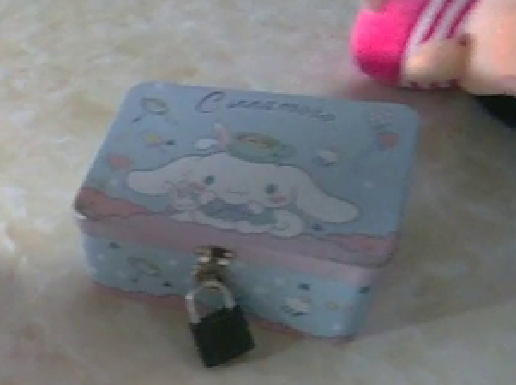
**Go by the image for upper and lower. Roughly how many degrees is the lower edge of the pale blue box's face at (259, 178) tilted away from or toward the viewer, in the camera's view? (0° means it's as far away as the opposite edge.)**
toward by 45°

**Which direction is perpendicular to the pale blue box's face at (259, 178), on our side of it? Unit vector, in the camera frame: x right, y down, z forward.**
[0.08, -0.69, -0.72]

